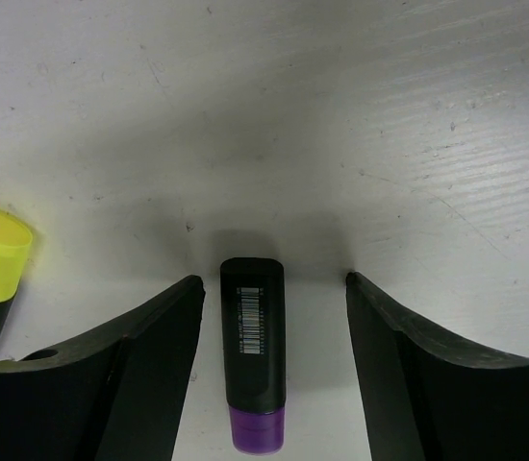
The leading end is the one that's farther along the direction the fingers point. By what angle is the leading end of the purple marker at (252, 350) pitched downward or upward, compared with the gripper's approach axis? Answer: 62° upward
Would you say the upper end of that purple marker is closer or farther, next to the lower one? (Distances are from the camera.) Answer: closer
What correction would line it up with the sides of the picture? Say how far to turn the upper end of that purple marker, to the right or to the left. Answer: turn it 3° to the right
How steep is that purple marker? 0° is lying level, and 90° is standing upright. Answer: 8°
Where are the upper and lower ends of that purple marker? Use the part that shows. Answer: (248, 258) and (257, 454)
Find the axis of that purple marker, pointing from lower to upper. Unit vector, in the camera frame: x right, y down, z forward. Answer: x=-0.03, y=-0.93, z=-0.37
